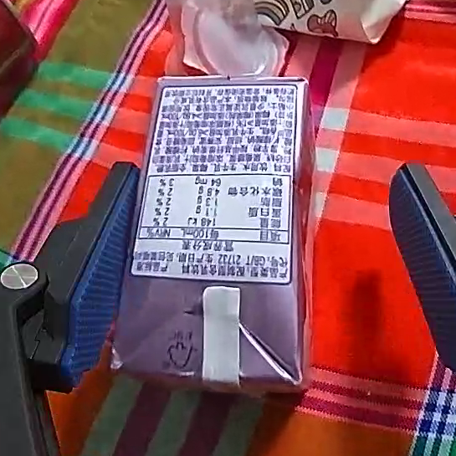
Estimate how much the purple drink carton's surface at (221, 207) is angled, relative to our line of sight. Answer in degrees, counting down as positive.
-23

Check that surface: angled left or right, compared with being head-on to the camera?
left

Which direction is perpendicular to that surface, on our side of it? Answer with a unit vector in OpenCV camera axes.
[-0.19, -0.35, -0.92]

